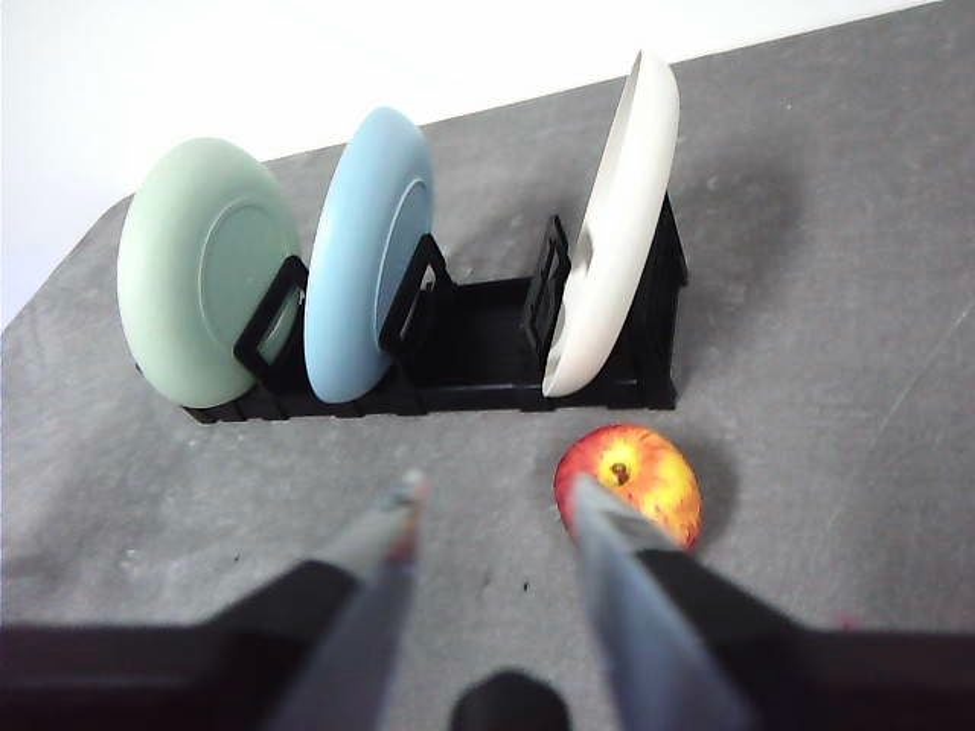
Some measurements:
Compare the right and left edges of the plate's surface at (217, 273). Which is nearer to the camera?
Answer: Left
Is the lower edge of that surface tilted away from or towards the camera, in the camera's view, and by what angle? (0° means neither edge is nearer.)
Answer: 6° away
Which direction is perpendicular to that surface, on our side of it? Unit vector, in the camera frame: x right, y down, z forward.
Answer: (0.96, 0.11, -0.25)
